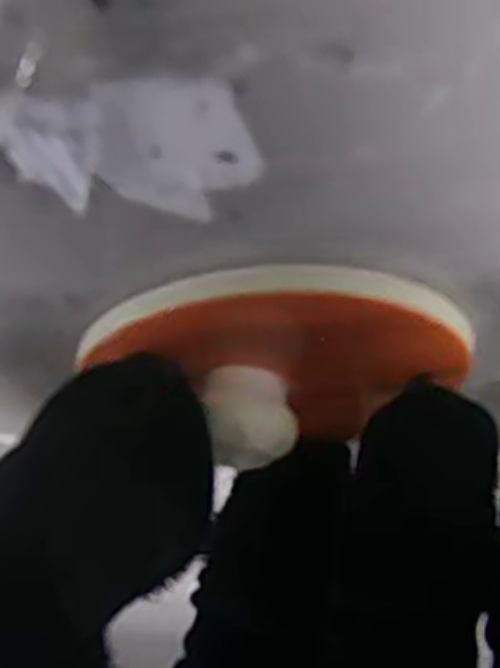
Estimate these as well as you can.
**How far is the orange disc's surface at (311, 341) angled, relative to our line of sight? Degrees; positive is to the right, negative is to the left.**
-4

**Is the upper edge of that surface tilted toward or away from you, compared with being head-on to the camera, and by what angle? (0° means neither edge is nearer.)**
toward me by 58°

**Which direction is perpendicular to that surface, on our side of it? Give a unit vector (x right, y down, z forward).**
[-0.07, 0.84, -0.54]

